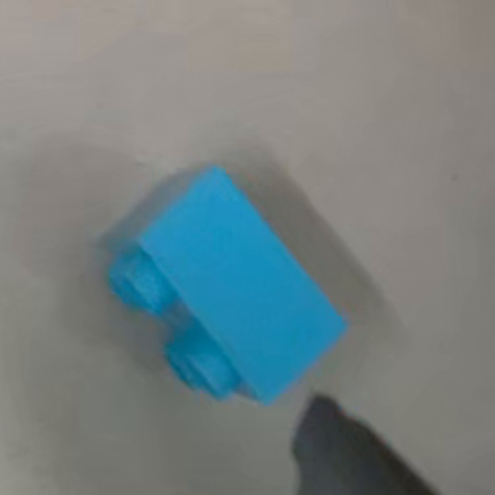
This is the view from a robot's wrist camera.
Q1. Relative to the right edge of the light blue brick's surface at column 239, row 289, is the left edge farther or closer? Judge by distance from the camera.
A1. Closer.

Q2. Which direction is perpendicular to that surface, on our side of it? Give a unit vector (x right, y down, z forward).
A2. (0.28, -0.04, -0.96)

